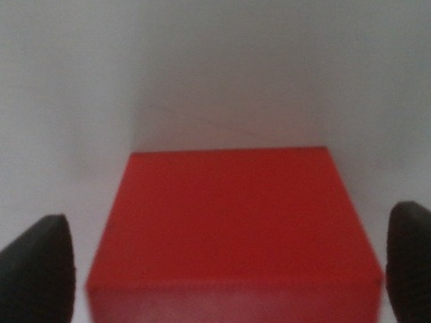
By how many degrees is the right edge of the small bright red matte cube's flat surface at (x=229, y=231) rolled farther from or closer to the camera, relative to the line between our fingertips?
Farther from the camera by 3 degrees.
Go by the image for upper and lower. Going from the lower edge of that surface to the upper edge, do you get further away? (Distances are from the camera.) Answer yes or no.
Yes.
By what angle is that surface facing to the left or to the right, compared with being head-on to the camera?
To the right by 3 degrees.
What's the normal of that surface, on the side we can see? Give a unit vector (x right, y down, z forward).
[0.01, -0.85, -0.53]
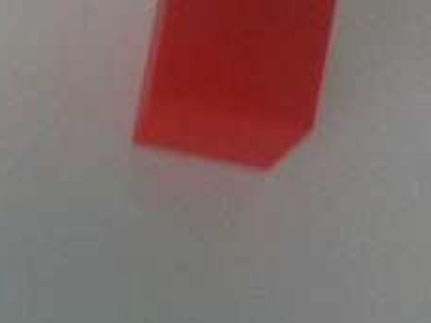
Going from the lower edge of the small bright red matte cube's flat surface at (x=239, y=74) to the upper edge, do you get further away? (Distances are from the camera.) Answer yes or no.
Yes.
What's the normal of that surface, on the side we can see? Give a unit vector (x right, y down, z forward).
[0.17, -0.15, -0.97]
